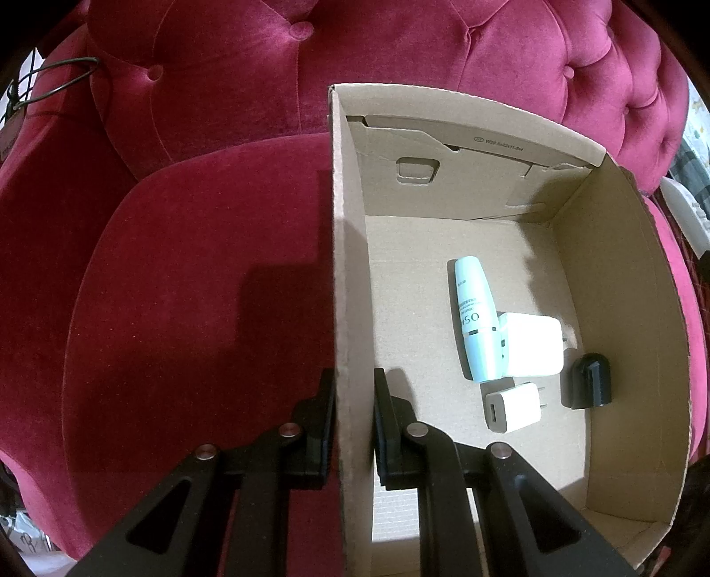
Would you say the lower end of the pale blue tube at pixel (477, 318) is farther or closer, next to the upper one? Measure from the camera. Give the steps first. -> Ends: lower (487, 380); upper (463, 257)
Axis, upper to lower (right, down, forward): (0.06, 0.91, -0.42)
Result: closer
